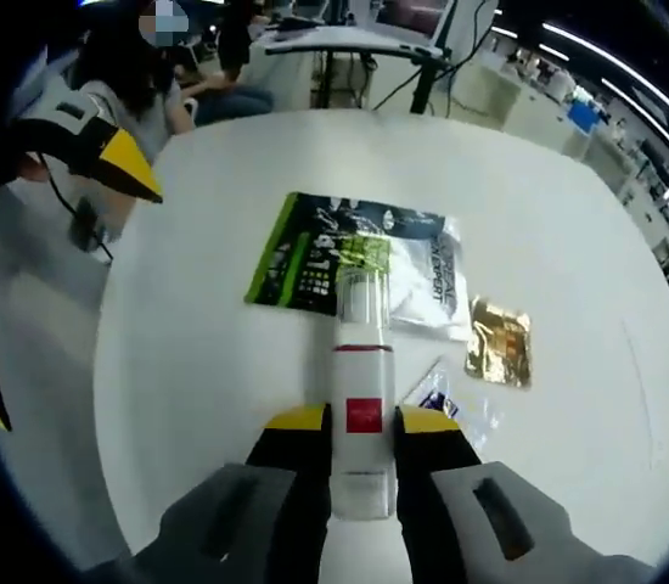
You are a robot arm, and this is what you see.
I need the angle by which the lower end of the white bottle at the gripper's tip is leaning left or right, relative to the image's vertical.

0°

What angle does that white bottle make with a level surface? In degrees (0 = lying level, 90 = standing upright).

3°

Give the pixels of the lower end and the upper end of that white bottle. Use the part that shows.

(362, 520) and (364, 269)

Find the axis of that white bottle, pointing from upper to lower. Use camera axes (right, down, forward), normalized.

x=-0.06, y=0.90, z=-0.43

